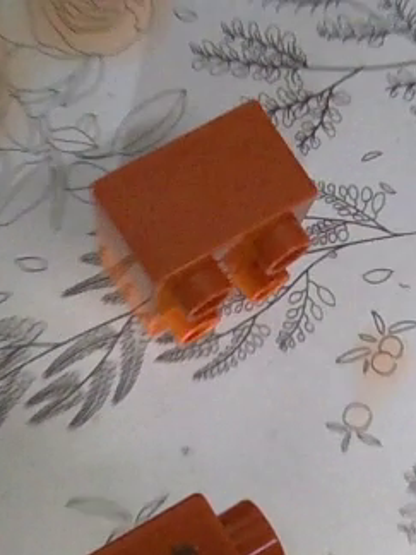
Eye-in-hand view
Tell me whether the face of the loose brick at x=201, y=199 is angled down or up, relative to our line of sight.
Up
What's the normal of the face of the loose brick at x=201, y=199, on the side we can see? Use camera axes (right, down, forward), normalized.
(0.11, -0.35, -0.93)
